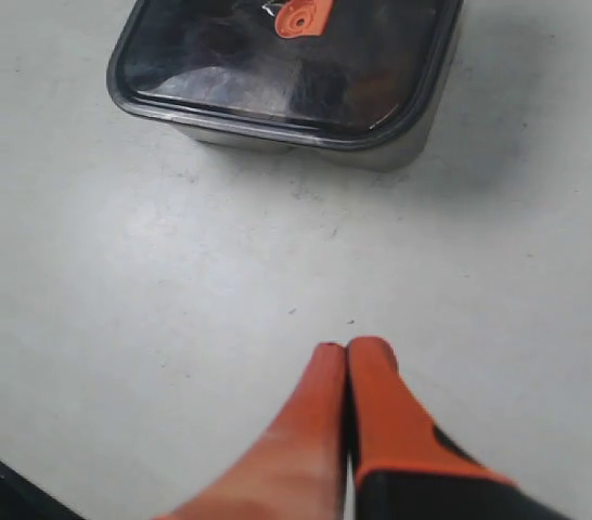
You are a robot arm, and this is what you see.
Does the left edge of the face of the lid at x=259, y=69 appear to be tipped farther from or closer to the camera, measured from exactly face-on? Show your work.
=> Normal (right, down, forward): x=-0.36, y=-0.24, z=-0.90
Result: farther from the camera
